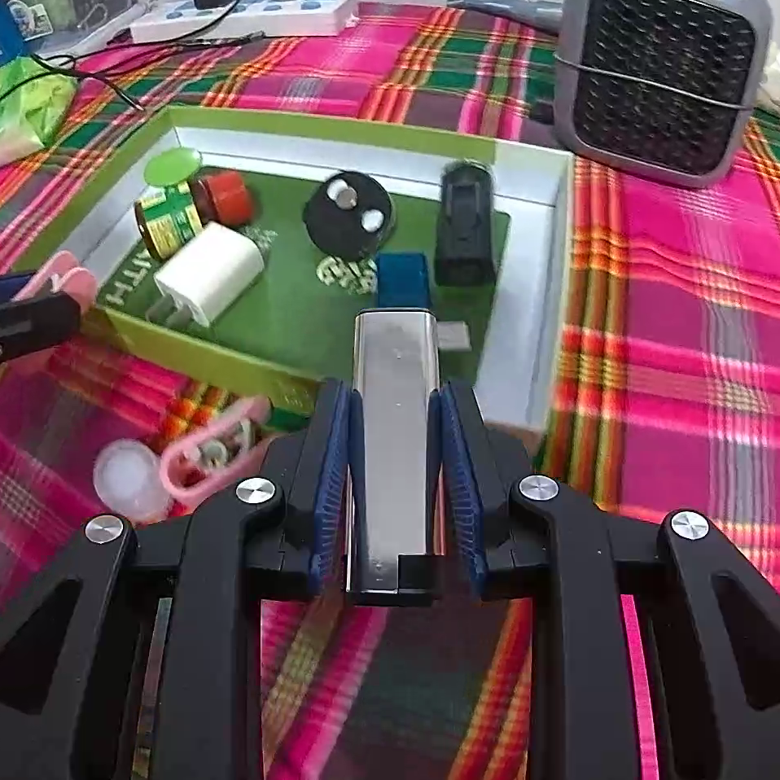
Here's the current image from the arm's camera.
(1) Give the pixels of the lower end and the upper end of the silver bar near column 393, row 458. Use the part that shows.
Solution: column 386, row 604 and column 400, row 310
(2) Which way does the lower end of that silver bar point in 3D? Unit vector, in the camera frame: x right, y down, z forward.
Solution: (-0.05, 0.89, -0.46)
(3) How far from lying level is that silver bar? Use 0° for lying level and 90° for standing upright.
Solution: 1 degree.
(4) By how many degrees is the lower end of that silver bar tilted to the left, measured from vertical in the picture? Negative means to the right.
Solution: 3
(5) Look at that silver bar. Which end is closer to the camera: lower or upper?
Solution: The lower end.
